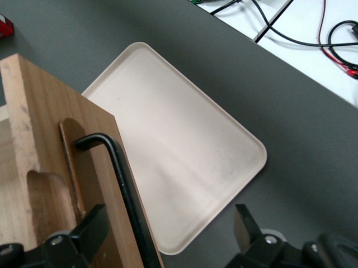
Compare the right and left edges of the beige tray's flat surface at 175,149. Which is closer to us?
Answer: right
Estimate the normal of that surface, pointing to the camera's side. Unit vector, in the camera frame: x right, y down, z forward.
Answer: x=-0.19, y=-0.20, z=-0.96
